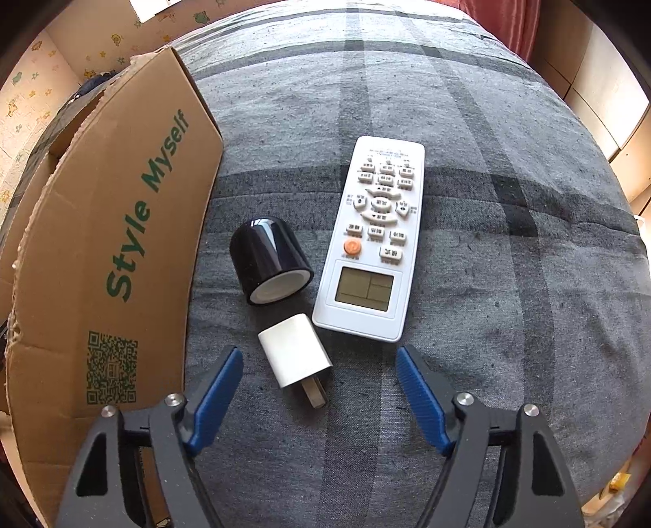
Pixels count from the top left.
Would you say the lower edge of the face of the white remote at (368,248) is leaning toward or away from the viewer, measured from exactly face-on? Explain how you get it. Normal (right, down, forward): [-0.17, -0.30, -0.94]
Result: toward the viewer
